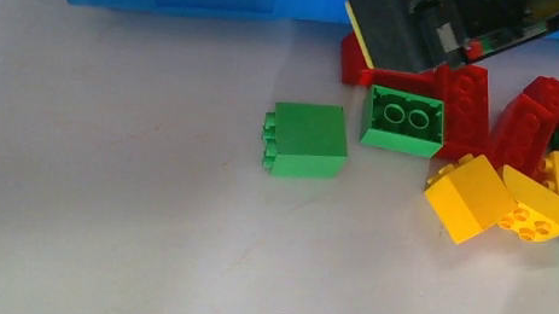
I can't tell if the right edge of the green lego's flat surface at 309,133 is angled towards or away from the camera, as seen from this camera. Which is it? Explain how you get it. Normal (right, down, forward): (0.12, -0.39, -0.91)
Result: away
